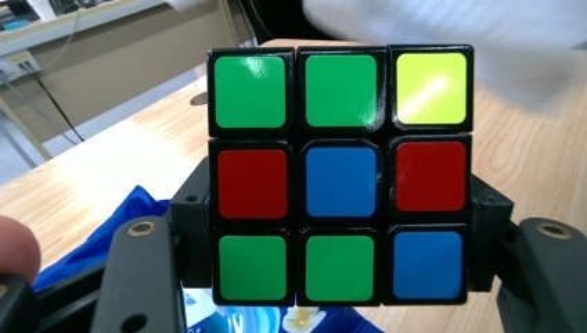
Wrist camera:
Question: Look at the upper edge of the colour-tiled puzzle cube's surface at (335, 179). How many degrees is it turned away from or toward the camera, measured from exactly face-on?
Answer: toward by 8 degrees

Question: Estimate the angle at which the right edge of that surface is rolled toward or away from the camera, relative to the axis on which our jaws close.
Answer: toward by 2 degrees

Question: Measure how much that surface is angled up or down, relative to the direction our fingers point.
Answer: up by 12 degrees

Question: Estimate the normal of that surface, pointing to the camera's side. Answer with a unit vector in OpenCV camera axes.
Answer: (-0.03, 0.09, -1.00)

